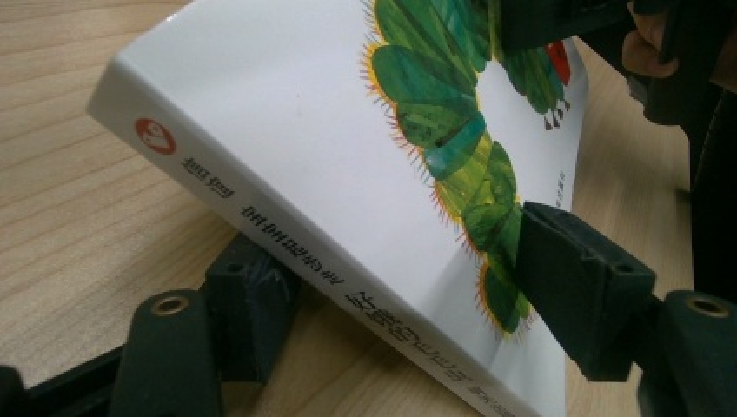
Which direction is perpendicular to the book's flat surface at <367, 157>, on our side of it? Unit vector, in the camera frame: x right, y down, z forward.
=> [0.62, -0.21, -0.76]
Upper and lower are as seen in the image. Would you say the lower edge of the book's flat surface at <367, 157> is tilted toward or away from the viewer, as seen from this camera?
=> Toward
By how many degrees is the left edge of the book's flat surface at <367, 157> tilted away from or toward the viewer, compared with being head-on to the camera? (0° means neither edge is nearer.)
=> 41° toward
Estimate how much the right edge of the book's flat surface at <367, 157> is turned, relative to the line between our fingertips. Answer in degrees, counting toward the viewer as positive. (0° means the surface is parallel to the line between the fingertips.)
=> -38
